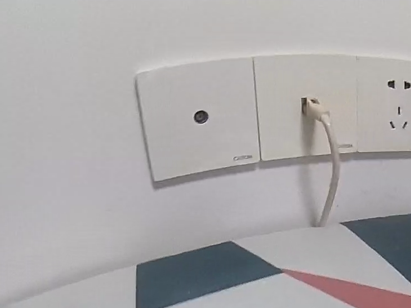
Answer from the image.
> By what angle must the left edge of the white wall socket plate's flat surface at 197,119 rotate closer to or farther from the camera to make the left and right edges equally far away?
turn it farther from the camera by 8 deg
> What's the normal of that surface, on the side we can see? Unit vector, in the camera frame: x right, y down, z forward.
(0.16, 0.19, -0.97)
